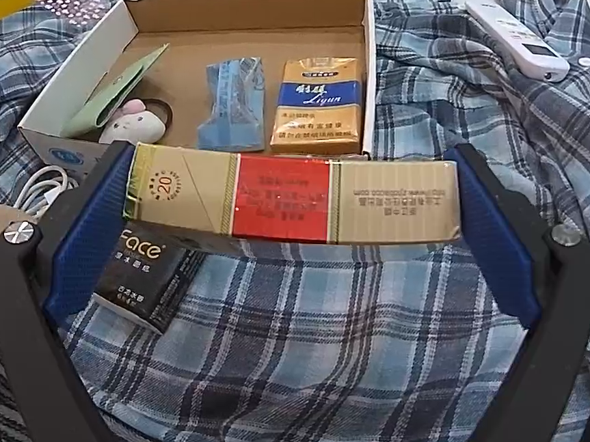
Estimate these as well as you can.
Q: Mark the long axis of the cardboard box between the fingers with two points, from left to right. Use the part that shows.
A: column 126, row 189 and column 460, row 197
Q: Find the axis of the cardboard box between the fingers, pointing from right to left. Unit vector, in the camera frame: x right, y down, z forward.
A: (-1.00, -0.03, 0.02)
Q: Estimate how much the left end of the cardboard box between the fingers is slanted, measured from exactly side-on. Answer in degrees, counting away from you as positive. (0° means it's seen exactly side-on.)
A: 2
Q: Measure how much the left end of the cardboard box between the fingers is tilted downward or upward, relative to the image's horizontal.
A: 1 deg up
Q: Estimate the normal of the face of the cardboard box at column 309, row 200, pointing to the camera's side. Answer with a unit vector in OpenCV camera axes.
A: (0.00, -0.21, -0.98)
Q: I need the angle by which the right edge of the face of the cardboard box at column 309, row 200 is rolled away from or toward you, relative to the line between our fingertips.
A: 1 deg toward
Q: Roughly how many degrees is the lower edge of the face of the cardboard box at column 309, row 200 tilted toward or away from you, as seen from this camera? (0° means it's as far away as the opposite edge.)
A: 15 deg toward
